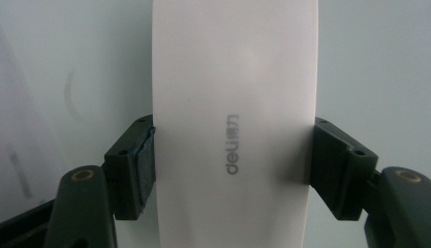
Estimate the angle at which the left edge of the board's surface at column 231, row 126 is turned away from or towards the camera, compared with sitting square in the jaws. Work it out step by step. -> Normal (right, down, forward): (0.00, 0.10, -1.00)
Line between the fingertips: (1.00, 0.01, 0.02)
Result: 1 deg away
